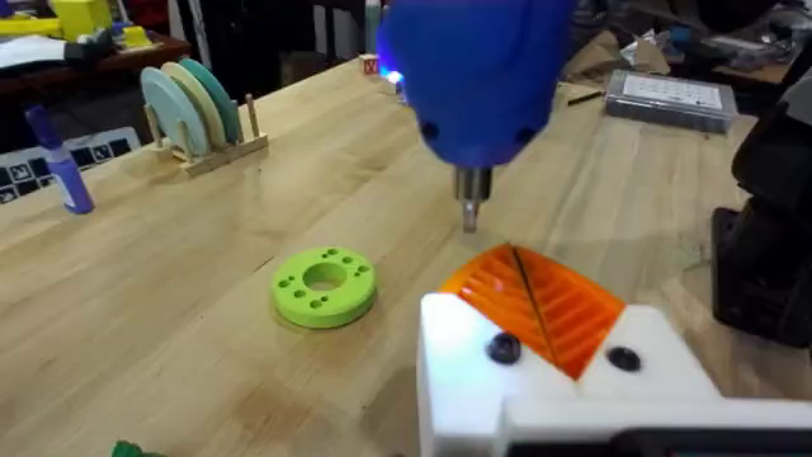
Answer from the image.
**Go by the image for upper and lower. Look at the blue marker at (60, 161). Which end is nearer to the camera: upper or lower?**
upper

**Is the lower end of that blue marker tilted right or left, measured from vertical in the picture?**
right

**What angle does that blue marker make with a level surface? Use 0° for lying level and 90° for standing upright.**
85 degrees

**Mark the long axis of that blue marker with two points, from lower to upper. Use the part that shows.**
(85, 213) and (33, 106)

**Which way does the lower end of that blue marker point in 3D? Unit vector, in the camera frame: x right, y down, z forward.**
[0.04, 0.84, 0.54]

